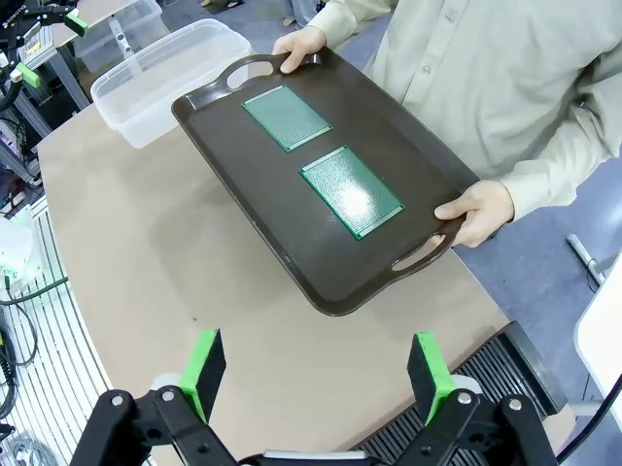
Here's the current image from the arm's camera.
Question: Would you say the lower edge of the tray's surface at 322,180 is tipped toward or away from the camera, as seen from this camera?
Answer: Toward the camera

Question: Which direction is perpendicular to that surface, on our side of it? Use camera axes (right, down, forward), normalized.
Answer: x=0.04, y=-0.42, z=-0.91

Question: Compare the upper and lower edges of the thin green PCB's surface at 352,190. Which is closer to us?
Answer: The lower edge

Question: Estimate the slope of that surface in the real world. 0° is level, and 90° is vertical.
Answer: 2 deg

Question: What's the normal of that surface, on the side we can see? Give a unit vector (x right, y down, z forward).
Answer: x=0.04, y=-0.42, z=-0.90

